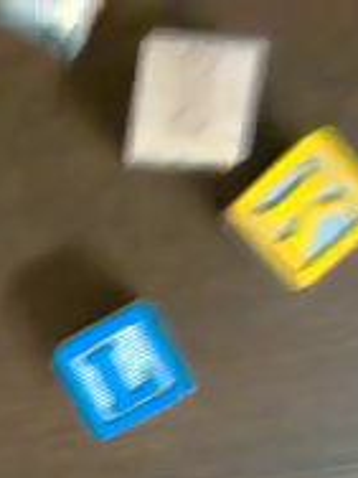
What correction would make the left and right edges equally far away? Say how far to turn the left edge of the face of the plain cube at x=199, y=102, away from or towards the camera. Turn it 5 deg away from the camera.
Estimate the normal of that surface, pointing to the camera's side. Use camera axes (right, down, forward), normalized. x=0.07, y=0.03, z=-1.00
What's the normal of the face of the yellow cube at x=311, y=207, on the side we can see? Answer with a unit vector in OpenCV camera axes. x=0.05, y=0.01, z=-1.00
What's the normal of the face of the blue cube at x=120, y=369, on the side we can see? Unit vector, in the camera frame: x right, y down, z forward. x=0.06, y=-0.01, z=-1.00
